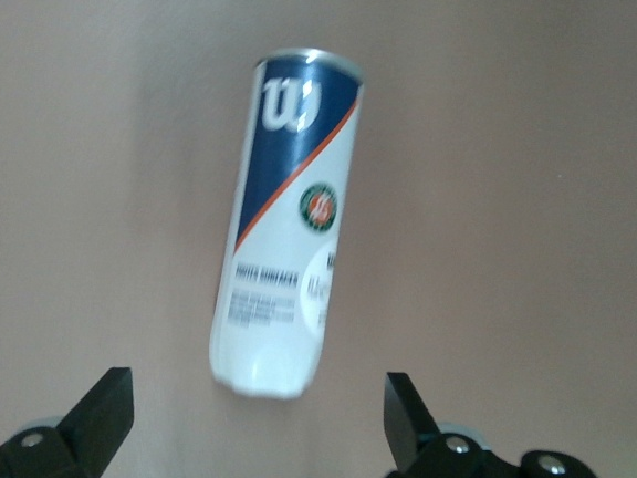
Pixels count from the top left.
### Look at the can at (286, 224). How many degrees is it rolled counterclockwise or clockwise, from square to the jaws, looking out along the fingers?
10 degrees CW.

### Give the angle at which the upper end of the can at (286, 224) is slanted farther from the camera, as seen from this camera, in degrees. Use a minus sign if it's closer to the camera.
2

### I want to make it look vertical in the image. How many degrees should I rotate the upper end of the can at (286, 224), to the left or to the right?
Turn it 9 degrees left.

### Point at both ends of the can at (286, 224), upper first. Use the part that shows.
(314, 48) and (260, 397)

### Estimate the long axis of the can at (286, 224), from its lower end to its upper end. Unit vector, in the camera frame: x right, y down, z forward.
(0.15, -0.99, 0.01)

